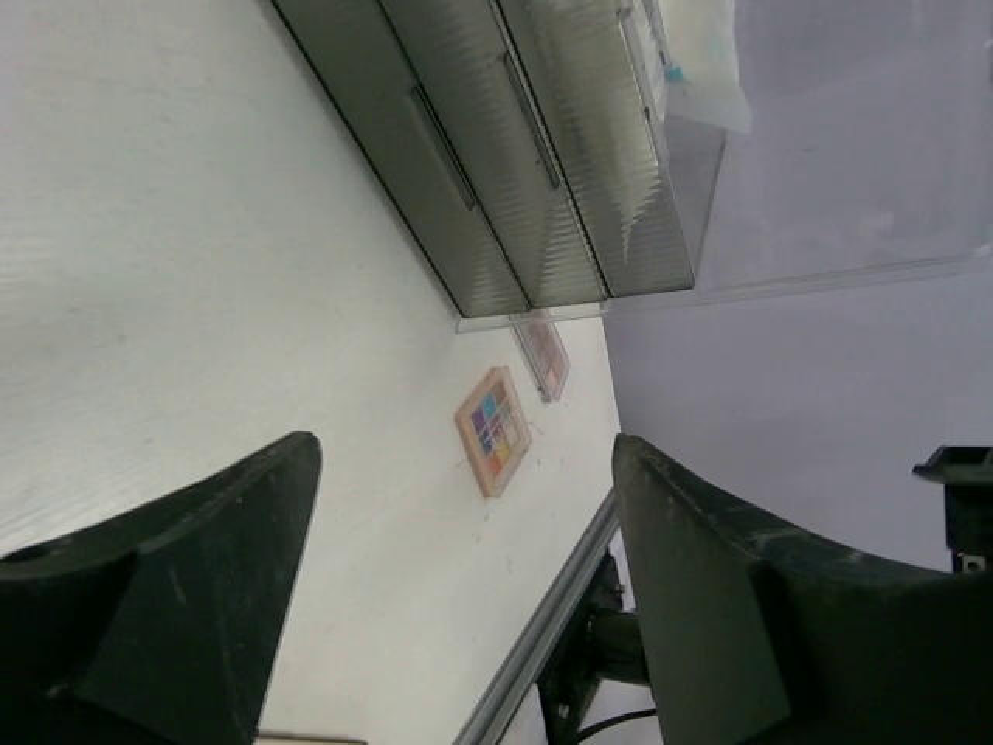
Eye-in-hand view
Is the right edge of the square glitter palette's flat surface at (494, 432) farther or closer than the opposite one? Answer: farther
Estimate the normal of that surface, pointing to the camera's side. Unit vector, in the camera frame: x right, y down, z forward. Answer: [0.86, -0.10, -0.51]
